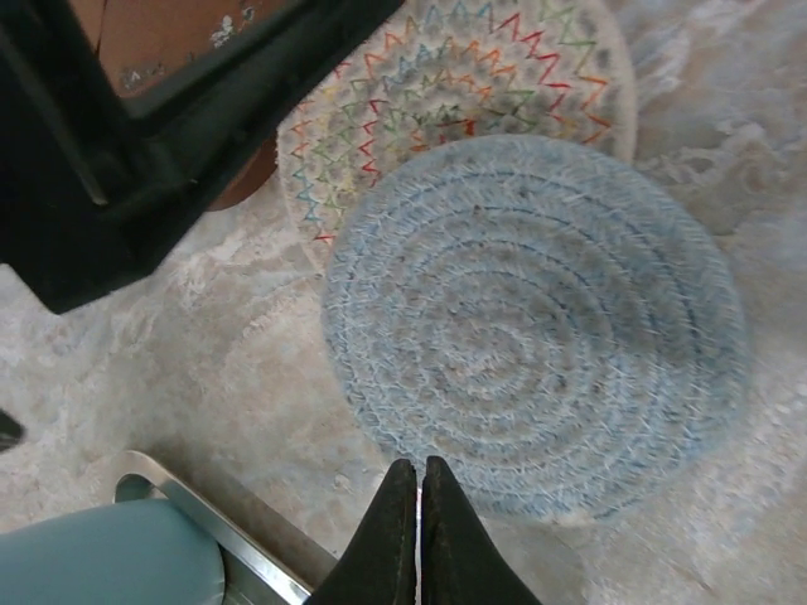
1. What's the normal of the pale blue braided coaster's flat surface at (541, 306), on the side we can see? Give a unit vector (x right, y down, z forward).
[-0.43, 0.27, -0.86]
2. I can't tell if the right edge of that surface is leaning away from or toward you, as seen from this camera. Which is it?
toward
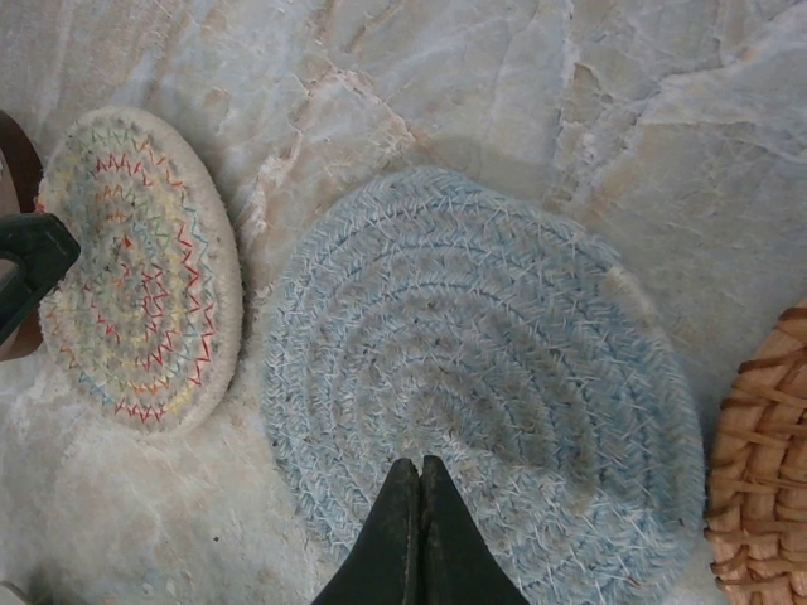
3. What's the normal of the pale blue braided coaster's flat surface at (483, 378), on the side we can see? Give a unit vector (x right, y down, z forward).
[-0.51, 0.14, -0.85]
